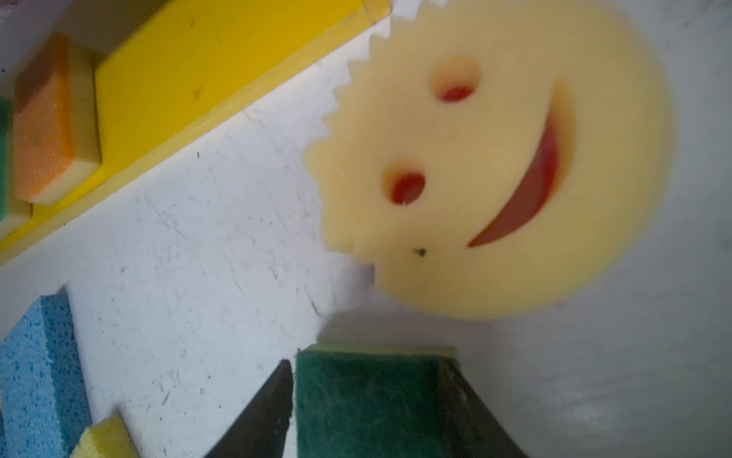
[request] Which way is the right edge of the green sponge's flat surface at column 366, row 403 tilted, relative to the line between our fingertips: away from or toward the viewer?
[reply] toward
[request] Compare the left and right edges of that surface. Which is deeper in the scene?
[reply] left
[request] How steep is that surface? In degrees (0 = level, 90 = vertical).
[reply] 11 degrees
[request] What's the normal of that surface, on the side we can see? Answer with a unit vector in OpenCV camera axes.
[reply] x=-0.17, y=-0.12, z=-0.98
